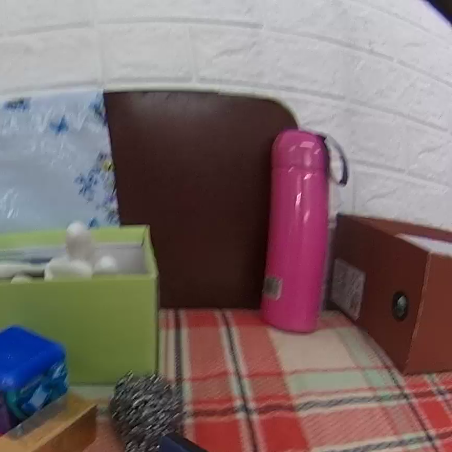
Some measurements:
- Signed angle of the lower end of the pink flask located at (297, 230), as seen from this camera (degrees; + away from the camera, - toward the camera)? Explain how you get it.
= Ends: lower (287, 331); upper (295, 129)
Axis, upper to lower (right, down, forward): (-0.06, 1.00, -0.03)
Result: -3
